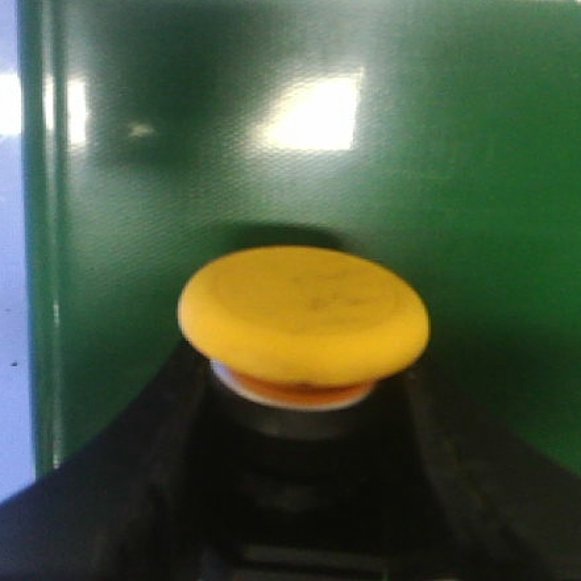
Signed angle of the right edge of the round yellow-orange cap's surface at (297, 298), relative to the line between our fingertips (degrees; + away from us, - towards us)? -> 2
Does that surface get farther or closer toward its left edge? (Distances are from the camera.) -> Closer.
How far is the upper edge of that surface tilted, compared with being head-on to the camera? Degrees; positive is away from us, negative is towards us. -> 62
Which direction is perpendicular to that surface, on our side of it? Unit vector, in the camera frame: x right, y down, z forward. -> (0.07, -0.89, -0.45)
